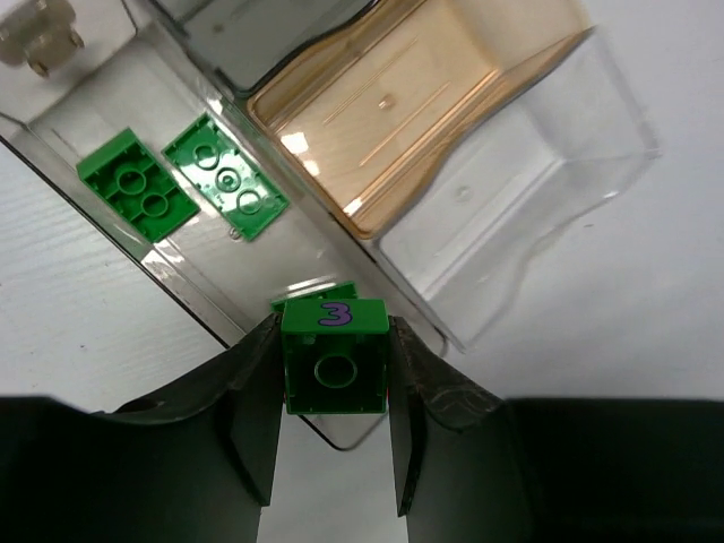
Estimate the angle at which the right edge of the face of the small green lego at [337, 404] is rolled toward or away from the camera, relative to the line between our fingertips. 5° away
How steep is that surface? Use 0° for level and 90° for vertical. 18°
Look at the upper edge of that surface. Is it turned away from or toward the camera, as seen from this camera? toward
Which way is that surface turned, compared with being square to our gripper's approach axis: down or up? up
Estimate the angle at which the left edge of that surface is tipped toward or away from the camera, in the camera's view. 3° toward
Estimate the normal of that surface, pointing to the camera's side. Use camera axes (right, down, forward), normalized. [0.09, 0.34, -0.94]
